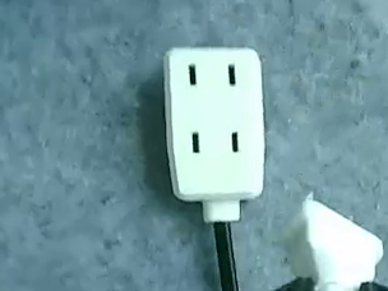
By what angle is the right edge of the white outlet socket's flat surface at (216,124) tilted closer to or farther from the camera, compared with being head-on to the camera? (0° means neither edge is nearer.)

Closer by 3°.

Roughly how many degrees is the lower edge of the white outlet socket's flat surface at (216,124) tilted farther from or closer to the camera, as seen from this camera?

Closer by 8°.

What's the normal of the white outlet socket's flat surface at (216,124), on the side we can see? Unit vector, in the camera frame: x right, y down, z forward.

(-0.09, -0.11, -0.99)

